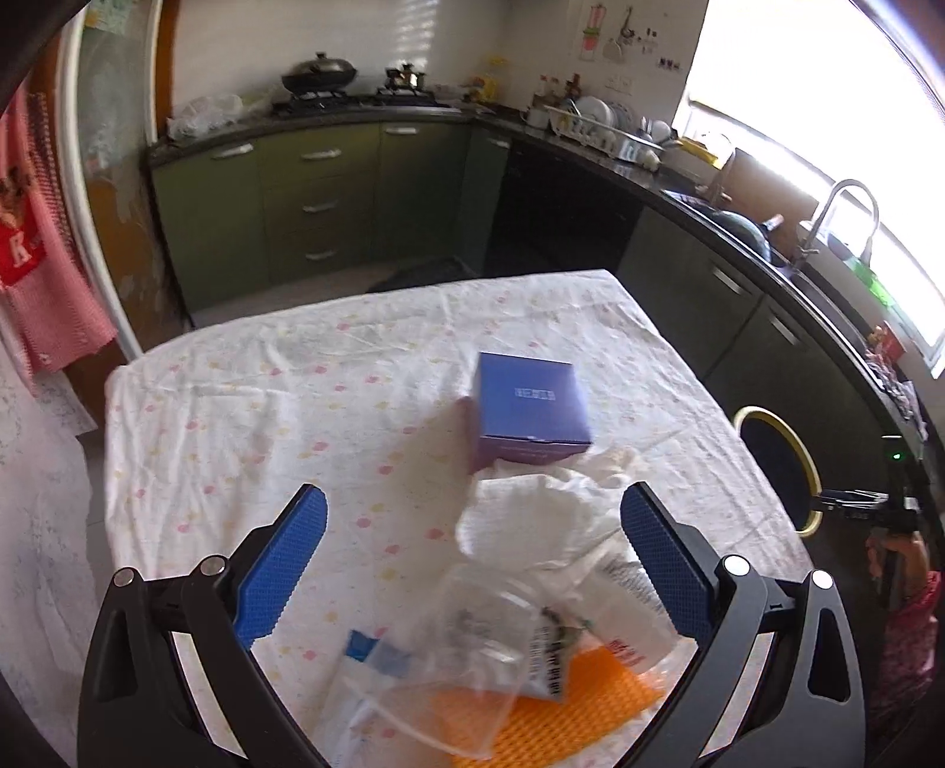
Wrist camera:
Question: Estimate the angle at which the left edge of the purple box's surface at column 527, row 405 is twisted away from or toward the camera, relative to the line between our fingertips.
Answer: Toward by 7 deg.

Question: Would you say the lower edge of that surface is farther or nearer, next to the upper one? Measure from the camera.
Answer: Nearer.

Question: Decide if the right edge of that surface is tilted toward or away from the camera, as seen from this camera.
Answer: Away.

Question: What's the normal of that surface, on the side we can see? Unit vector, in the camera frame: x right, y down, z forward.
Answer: (0.14, -0.66, -0.74)

